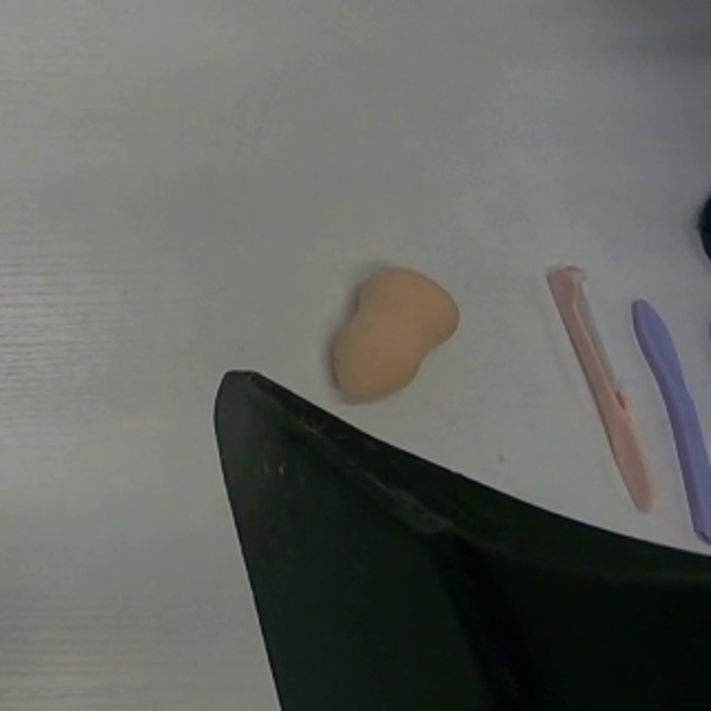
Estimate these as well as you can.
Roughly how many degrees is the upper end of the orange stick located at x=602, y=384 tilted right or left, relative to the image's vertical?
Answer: left by 21 degrees
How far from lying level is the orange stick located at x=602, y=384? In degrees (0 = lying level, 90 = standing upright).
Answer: 1 degree
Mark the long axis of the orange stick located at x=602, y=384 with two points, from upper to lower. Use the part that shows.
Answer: x=558, y=267 and x=649, y=510
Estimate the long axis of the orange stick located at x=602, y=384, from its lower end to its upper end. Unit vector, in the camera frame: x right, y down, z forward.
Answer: (-0.29, -0.96, -0.05)
